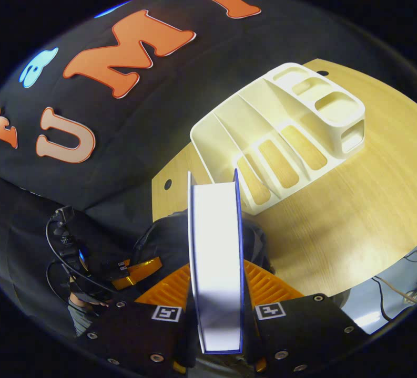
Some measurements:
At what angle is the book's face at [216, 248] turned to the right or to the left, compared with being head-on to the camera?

To the left by 2 deg.

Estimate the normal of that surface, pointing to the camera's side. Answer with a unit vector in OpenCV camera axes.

[-0.08, -0.27, -0.96]

